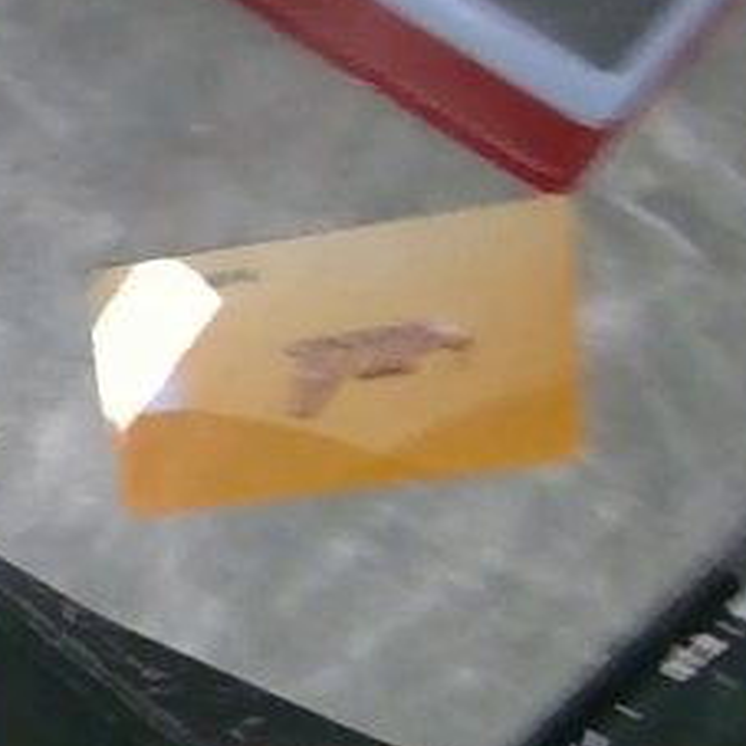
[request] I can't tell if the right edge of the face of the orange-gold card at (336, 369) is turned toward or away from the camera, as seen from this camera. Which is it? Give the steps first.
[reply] Normal (right, down, forward): (0.33, 0.28, -0.90)
Result: away from the camera
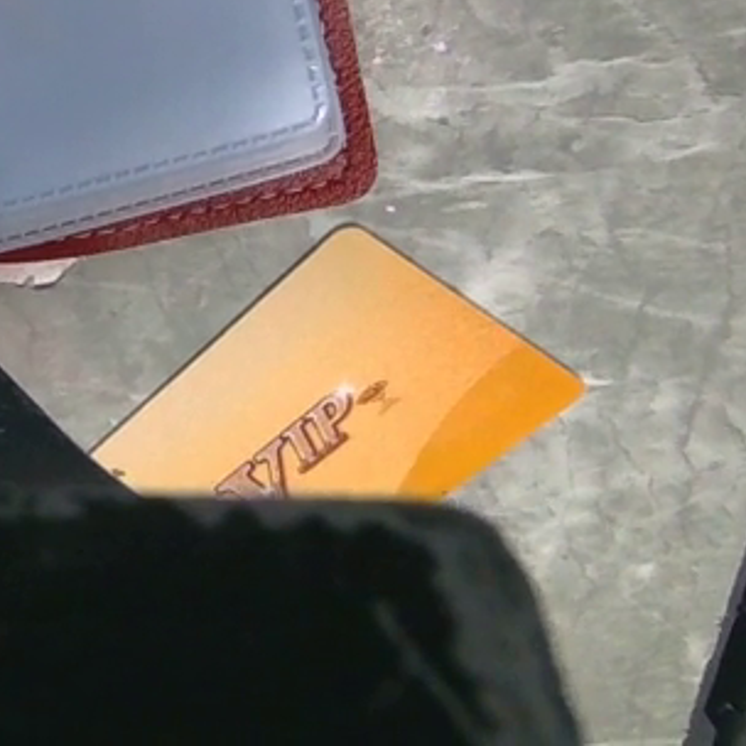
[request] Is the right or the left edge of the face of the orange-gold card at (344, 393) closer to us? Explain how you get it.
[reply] Normal (right, down, forward): (0.28, 0.66, -0.69)
Result: the left edge
